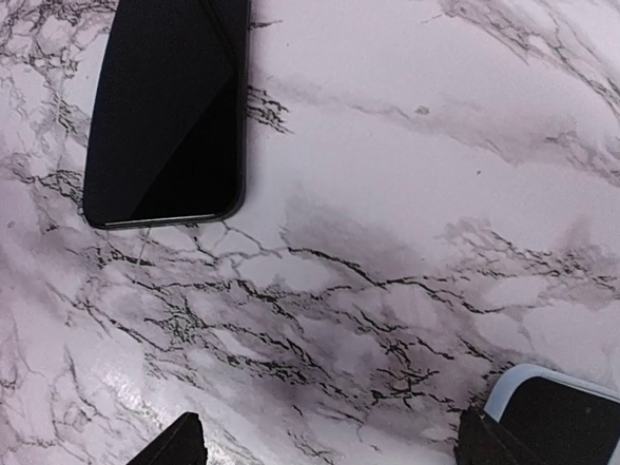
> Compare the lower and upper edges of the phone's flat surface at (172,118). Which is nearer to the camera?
Lower.
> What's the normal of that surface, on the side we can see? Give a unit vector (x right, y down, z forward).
[-0.05, -0.14, -0.99]
